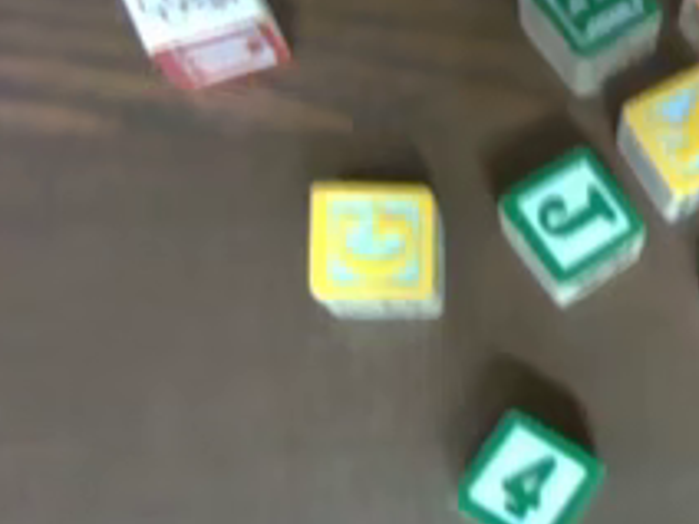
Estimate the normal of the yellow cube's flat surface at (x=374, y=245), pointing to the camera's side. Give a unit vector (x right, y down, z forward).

x=-0.14, y=-0.20, z=-0.97

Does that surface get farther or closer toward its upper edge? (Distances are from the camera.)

Farther.

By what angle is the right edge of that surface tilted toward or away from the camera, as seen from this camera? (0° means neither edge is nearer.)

7° toward the camera.

